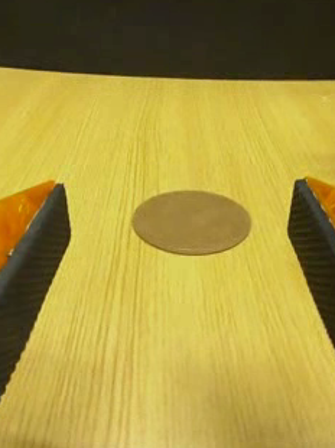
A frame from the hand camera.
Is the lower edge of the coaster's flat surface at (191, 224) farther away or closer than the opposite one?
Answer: closer
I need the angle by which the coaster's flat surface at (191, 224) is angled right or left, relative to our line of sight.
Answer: right by 5 degrees
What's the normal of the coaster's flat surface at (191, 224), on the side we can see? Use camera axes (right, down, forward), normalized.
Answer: x=0.04, y=-0.75, z=-0.66
